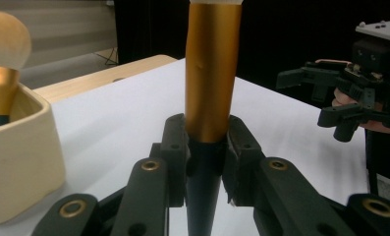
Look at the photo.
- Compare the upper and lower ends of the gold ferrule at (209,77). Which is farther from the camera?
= The lower end.
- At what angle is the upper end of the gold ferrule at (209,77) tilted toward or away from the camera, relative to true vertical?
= 12° away from the camera.
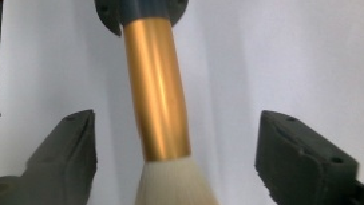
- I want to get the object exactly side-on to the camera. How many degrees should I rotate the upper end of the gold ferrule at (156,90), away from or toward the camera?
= Turn it 10° toward the camera.
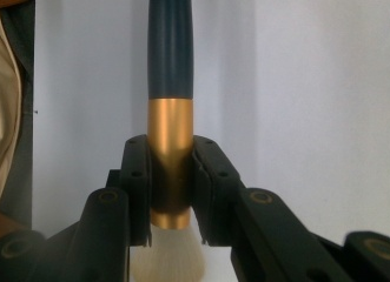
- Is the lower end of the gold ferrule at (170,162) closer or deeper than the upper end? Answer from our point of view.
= Deeper.
